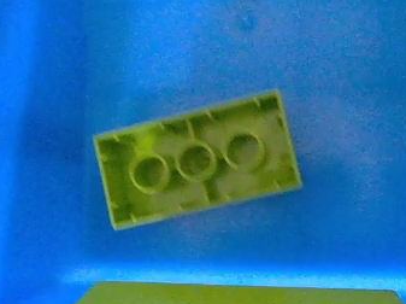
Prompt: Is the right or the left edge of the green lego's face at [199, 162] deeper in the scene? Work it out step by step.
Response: Normal (right, down, forward): (-0.23, -0.06, -0.97)
Result: the left edge

